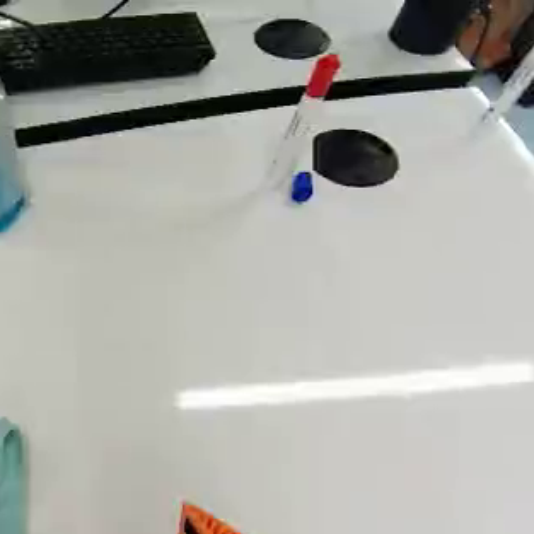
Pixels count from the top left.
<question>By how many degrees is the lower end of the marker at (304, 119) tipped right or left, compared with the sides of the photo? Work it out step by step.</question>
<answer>Ends: lower (279, 176); upper (331, 54)
Result: Left by 23 degrees</answer>
